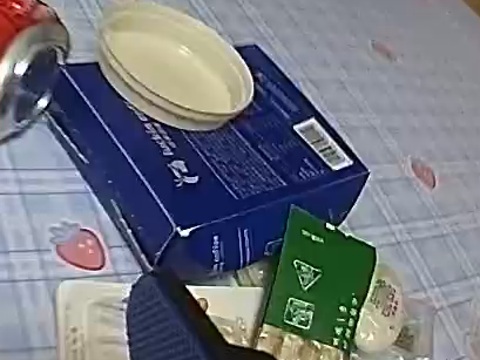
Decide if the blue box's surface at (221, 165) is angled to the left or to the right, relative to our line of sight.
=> to the right
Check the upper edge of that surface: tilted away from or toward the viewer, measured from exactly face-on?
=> away from the viewer
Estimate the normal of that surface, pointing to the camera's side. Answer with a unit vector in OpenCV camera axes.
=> (0.46, -0.70, -0.55)
